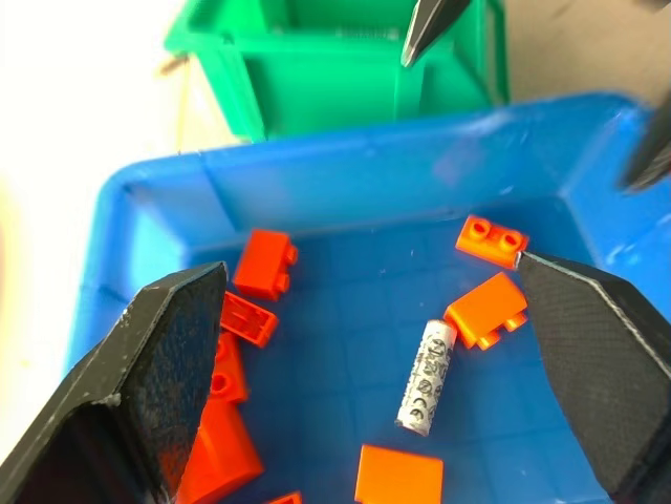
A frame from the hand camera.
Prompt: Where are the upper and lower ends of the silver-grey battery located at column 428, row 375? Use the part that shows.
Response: column 444, row 321 and column 412, row 431

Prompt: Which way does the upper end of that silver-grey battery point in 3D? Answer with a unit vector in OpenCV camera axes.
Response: [0.37, -0.81, 0.45]

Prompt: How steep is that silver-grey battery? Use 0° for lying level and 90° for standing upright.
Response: 2 degrees

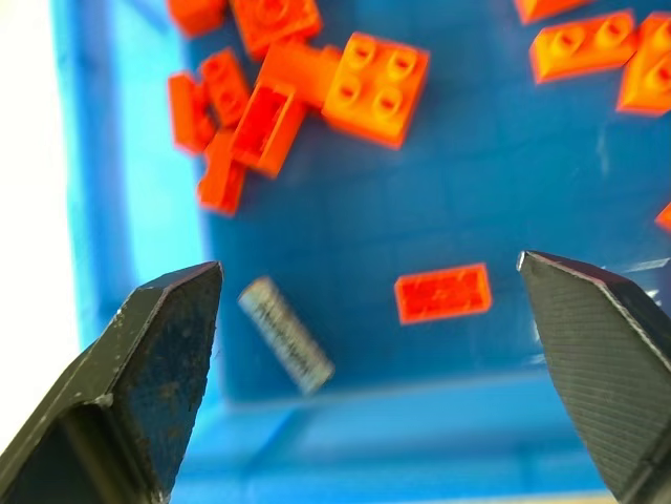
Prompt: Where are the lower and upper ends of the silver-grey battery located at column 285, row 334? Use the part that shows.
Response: column 323, row 384 and column 248, row 285

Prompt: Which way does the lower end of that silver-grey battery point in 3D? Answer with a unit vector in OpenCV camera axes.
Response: [0.62, 0.77, -0.16]

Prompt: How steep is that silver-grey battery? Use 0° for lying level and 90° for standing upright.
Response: 2 degrees

